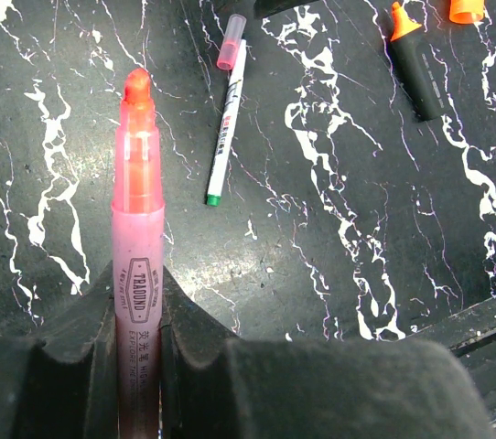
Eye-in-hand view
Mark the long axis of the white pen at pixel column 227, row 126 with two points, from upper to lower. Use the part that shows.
column 244, row 39 and column 212, row 205
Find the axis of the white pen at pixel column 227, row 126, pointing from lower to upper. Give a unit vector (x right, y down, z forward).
(0.18, -0.97, 0.15)
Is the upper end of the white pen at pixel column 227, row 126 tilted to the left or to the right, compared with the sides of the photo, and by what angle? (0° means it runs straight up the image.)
Right by 11°
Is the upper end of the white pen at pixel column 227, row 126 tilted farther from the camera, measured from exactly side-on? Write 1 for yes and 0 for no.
1
